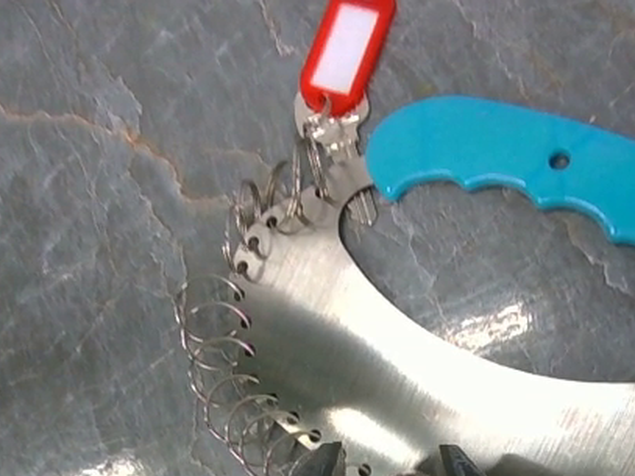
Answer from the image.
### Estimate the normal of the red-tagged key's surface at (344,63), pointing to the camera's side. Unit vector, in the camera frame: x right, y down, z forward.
[-0.30, -0.31, -0.90]

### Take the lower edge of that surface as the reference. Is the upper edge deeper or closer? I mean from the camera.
deeper

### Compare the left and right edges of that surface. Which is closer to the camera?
the right edge

